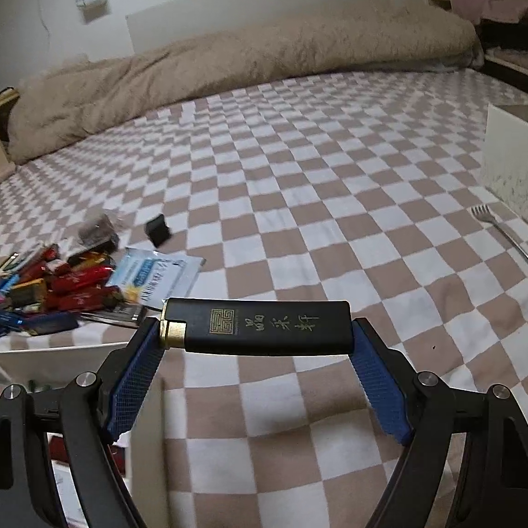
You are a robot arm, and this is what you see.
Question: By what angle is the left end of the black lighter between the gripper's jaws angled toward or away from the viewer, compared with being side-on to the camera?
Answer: 0 degrees.

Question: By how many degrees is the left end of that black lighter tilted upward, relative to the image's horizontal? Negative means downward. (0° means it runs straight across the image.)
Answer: 3

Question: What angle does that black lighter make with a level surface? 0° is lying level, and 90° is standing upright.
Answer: 11 degrees.

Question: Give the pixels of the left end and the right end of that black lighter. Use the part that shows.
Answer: column 159, row 321 and column 354, row 331

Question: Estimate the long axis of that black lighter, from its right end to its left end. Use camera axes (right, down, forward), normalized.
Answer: x=-1.00, y=-0.05, z=-0.01

